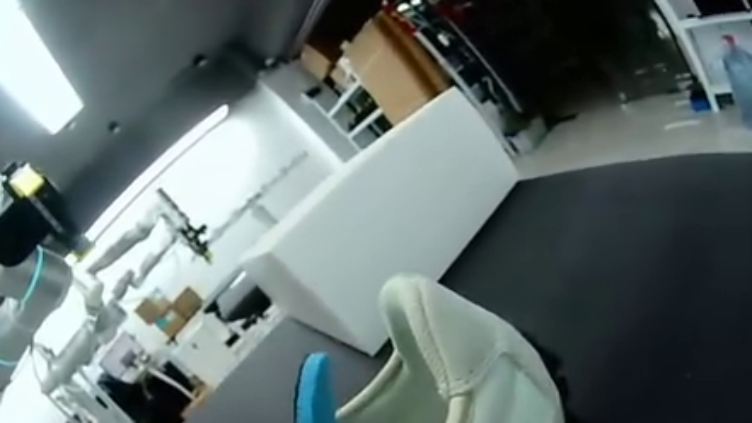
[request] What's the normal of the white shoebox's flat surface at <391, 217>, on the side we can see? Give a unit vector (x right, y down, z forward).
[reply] (0.47, -0.13, -0.87)
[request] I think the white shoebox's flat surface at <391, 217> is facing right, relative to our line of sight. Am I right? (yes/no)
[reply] Yes.
